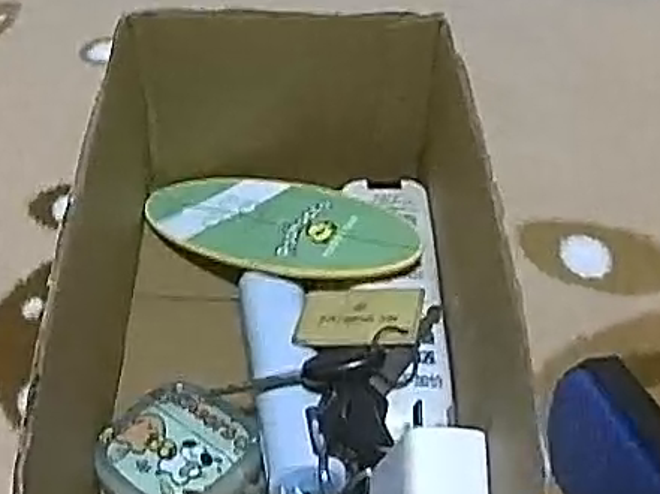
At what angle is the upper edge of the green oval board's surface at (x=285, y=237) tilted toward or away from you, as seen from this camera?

Away from me by 50°.

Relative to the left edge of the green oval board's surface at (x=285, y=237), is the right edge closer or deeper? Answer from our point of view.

Closer.

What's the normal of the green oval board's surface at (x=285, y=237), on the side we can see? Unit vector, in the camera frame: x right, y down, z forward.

(-0.21, -0.74, -0.64)

